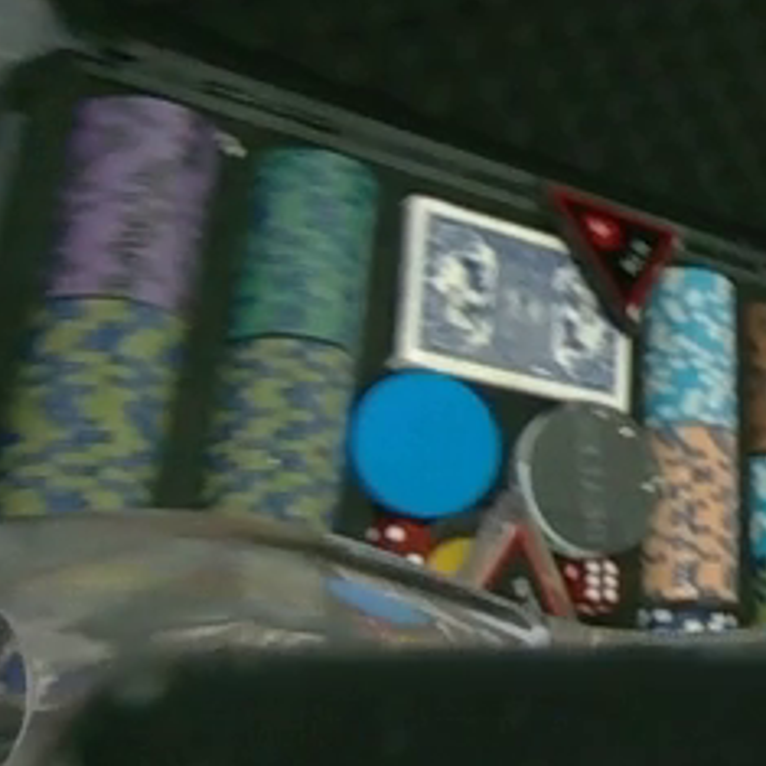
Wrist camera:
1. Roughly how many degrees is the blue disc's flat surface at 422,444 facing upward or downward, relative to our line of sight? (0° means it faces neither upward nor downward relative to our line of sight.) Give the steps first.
Normal (right, down, forward): [0.48, -0.26, -0.84]
Result: Up by 15 degrees
